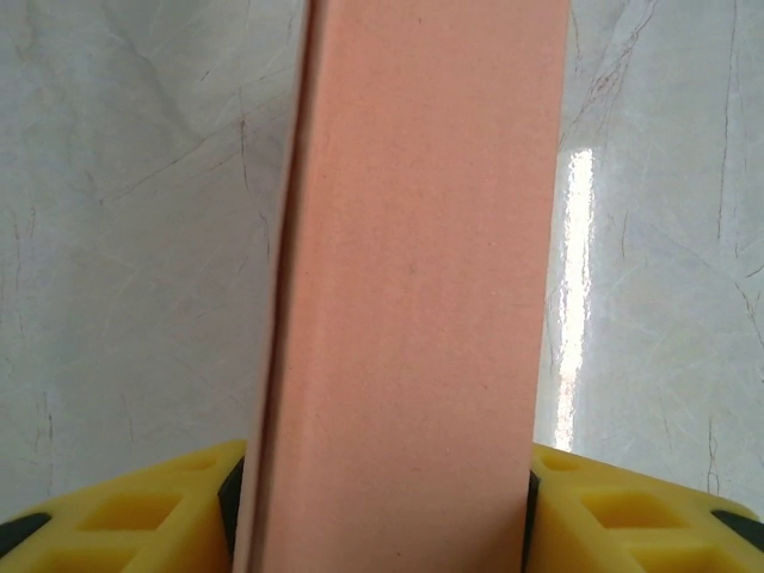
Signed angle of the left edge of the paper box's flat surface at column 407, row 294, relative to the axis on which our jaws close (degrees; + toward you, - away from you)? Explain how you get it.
Normal (right, down, forward): x=0.17, y=-0.04, z=-0.98
Line between the fingertips: x=1.00, y=-0.01, z=0.01
Result: 9
